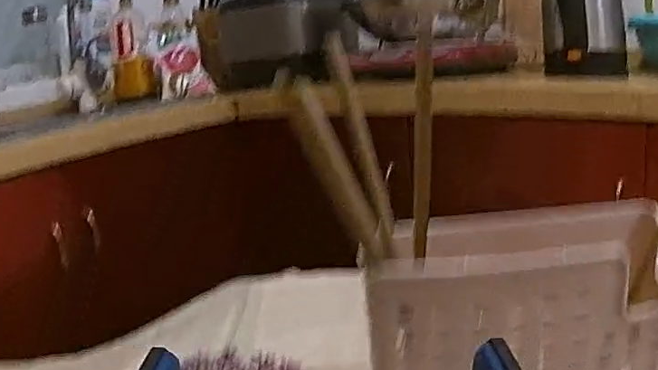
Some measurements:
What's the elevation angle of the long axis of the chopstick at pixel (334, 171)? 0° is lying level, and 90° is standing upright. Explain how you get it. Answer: Ends: upper (289, 81); lower (379, 261)
Axis, lower to upper (right, down, forward): x=-0.40, y=-0.79, z=-0.47
Up: x=-0.09, y=-0.97, z=-0.23
Result: 65 degrees
